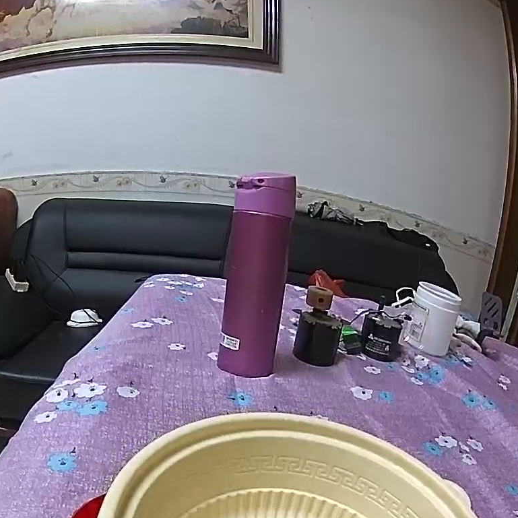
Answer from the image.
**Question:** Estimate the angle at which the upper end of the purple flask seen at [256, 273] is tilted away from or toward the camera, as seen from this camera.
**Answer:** 5° toward

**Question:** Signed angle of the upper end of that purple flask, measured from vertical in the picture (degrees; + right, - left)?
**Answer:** 8

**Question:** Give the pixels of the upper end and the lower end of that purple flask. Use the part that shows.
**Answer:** [268, 170] and [240, 376]

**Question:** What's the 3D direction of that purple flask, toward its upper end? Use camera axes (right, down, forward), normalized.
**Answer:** (0.15, -0.99, -0.04)

